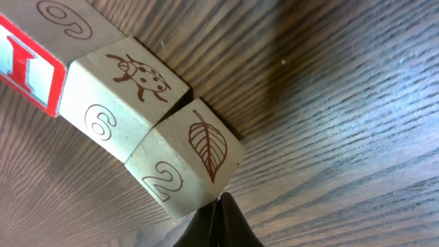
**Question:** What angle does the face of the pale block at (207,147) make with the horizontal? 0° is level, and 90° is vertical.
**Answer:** 84 degrees

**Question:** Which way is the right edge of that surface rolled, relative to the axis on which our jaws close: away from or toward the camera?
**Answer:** Away from the camera

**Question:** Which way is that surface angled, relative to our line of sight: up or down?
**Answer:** Up

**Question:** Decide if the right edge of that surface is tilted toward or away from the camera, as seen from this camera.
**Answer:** Away from the camera

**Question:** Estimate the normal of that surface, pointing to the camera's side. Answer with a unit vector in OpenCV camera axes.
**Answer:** (0.62, -0.42, -0.67)

